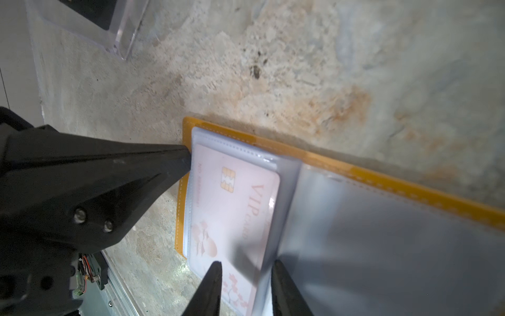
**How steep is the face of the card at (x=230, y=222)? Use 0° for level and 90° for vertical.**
2°

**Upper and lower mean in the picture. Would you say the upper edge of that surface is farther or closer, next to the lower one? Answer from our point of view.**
Closer

